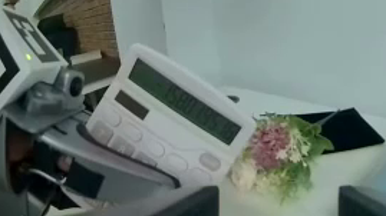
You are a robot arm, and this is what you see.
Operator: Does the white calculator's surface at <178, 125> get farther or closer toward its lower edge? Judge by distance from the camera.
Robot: farther
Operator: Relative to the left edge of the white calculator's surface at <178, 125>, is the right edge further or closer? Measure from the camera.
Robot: closer
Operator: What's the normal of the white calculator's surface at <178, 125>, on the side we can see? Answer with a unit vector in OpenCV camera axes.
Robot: x=-0.17, y=0.19, z=-0.97
